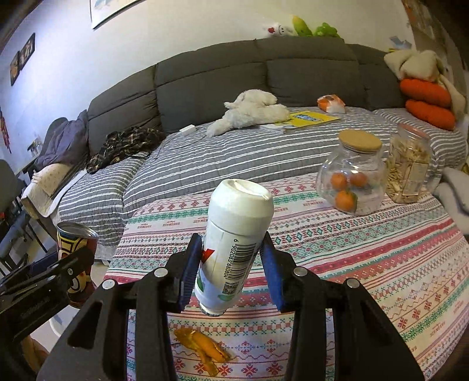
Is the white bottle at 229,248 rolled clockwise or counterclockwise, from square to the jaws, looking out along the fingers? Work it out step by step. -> Ends: lower 209,315; upper 248,180
Axis, upper to lower (right, down, forward): (-0.23, 0.92, 0.32)
Fingers: (-0.02, -0.24, 0.97)
Result: clockwise
